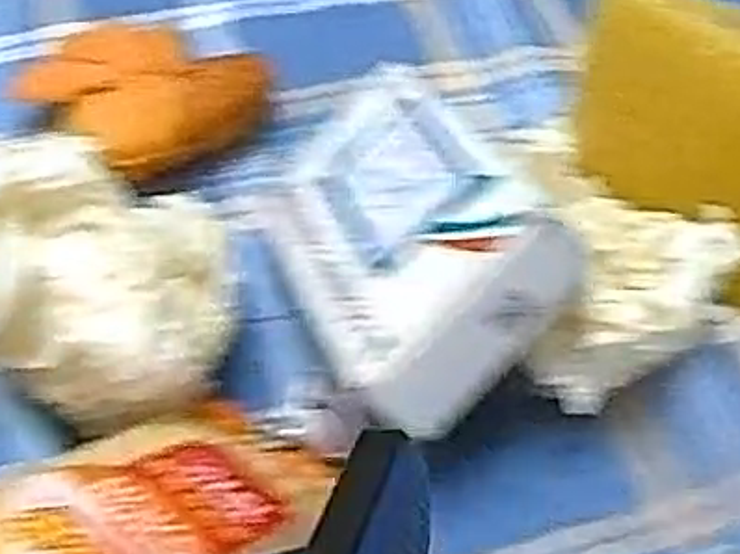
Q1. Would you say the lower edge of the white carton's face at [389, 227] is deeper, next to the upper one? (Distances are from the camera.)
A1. no

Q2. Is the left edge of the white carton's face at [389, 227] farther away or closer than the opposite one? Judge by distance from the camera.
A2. farther away

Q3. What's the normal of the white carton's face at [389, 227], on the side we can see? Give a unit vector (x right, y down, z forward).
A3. [-0.65, -0.54, -0.53]

